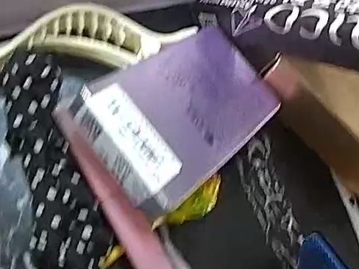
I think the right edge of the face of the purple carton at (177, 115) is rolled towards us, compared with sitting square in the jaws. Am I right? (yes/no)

No.

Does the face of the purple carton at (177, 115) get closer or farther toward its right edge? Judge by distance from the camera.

Farther.

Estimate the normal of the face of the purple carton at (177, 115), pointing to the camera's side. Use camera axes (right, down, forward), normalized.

[0.56, -0.43, -0.71]

